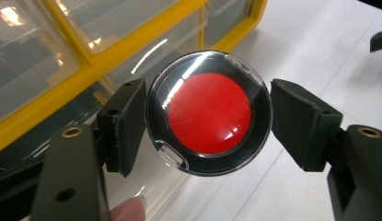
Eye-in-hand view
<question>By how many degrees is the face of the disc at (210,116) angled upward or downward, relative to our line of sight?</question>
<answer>Upward by 7 degrees.</answer>
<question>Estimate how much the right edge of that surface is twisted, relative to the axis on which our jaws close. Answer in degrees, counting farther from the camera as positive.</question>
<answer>1</answer>
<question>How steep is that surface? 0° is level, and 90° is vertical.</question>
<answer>19 degrees.</answer>
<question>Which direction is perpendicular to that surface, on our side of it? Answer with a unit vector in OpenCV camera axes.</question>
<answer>x=0.00, y=-0.16, z=-0.99</answer>
